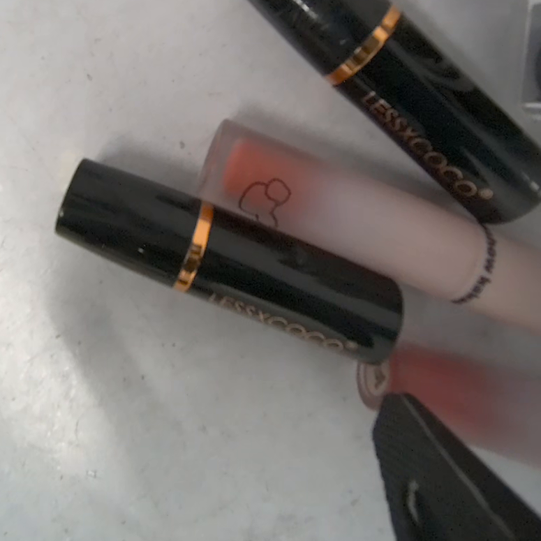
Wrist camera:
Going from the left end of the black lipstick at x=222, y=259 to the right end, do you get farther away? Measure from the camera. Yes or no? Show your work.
Ends: right x=398, y=334; left x=65, y=193
Axis, left to right (right, down, forward): (0.90, 0.33, 0.29)
Result: Yes

